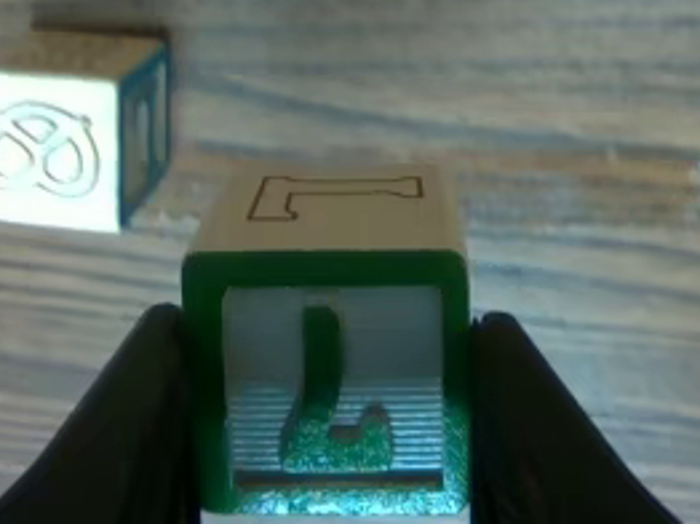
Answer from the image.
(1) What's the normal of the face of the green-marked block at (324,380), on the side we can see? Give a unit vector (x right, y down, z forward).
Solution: [-0.04, 0.18, -0.98]
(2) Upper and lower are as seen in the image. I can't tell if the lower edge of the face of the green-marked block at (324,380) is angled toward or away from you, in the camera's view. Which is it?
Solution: Away
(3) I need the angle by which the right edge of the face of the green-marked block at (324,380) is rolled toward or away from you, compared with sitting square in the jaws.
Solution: 1° toward
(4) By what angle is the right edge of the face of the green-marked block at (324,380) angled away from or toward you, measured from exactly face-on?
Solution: 4° toward
